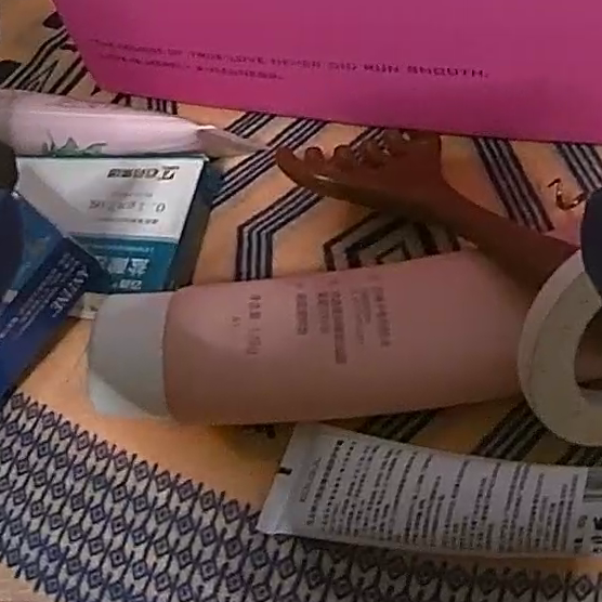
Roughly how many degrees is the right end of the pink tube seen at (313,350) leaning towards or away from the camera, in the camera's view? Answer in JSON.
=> {"direction": "towards", "degrees": 4}
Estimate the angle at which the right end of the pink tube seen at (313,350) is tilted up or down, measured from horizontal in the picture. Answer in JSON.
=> {"direction": "up", "degrees": 6}
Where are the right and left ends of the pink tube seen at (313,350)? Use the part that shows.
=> (536,315) and (89,360)
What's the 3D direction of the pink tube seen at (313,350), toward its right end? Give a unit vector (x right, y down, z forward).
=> x=0.99, y=-0.11, z=-0.07
